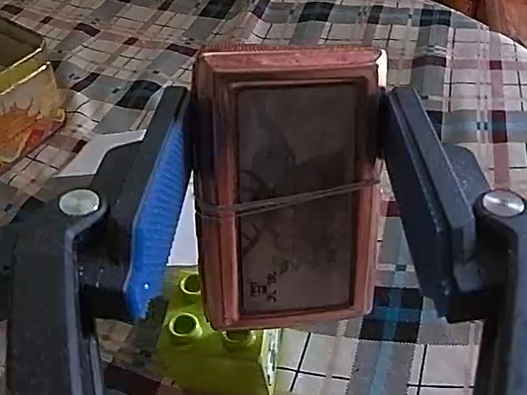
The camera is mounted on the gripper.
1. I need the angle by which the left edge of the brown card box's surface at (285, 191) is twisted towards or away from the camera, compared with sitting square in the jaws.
towards the camera by 7 degrees
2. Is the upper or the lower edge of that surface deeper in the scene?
the lower edge
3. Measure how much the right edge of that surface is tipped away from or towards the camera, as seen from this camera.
away from the camera by 8 degrees
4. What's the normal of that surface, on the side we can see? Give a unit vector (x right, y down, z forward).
(0.08, 0.42, -0.90)
